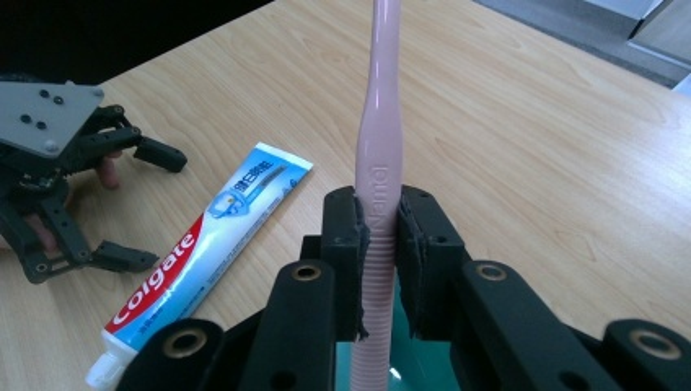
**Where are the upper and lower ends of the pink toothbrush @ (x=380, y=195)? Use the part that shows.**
(x=384, y=0) and (x=376, y=390)

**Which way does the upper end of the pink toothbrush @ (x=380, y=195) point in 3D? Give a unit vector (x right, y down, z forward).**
x=0.00, y=-0.99, z=-0.14

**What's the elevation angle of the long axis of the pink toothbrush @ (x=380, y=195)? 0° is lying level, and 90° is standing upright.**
41 degrees

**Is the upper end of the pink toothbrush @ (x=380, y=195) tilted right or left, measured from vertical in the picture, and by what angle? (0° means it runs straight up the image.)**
right by 1 degree

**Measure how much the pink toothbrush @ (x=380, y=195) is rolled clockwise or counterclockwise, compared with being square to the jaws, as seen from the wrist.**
0 degrees

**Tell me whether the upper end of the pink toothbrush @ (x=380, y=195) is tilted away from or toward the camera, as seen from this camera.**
toward

